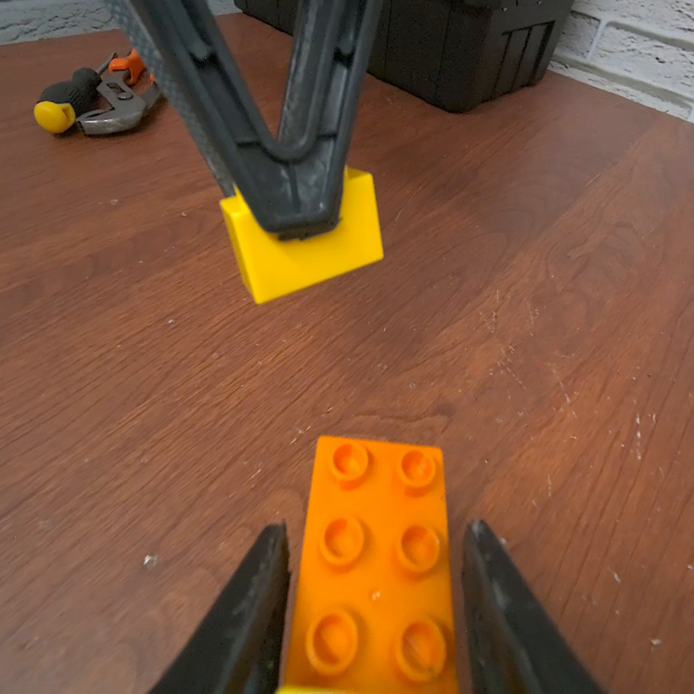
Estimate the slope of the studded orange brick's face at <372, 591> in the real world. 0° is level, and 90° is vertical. 8 degrees.
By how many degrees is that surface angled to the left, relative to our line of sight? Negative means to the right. -5
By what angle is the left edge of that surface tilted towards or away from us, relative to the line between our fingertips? Towards us by 5 degrees.
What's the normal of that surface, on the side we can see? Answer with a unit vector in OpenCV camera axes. [0.04, -0.54, -0.84]
